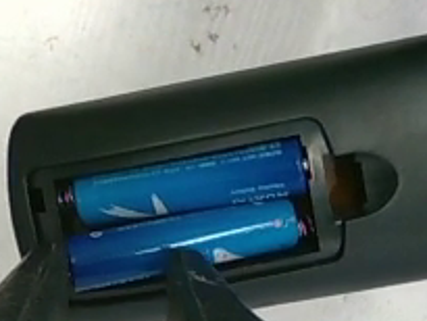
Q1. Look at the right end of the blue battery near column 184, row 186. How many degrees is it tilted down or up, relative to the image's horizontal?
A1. 10 degrees up.

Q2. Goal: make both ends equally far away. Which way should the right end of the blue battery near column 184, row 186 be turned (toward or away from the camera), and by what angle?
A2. Turn it 5 degrees away from the camera.

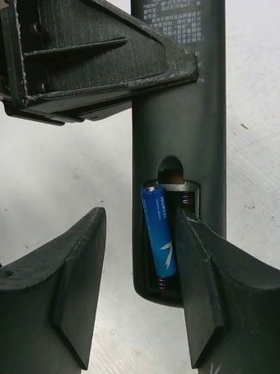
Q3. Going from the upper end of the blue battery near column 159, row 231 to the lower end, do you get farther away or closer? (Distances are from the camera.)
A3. Farther away.

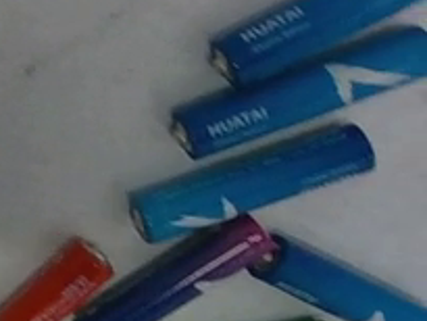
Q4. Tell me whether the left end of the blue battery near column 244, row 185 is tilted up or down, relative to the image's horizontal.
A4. Down.

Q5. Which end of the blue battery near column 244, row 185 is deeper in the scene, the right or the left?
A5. Right.

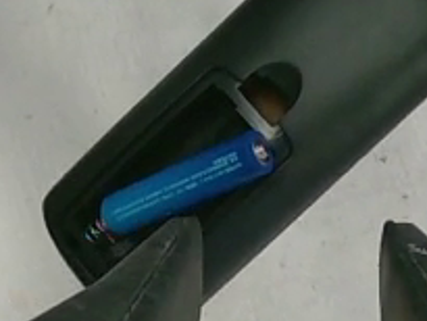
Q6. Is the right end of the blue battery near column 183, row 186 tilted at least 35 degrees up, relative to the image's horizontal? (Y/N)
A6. N

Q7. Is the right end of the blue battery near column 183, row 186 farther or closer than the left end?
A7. Closer.

